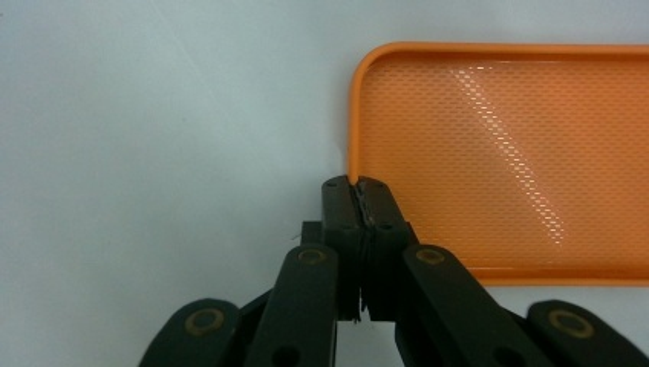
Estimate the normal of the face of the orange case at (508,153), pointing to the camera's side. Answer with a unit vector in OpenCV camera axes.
[0.03, 0.13, -0.99]

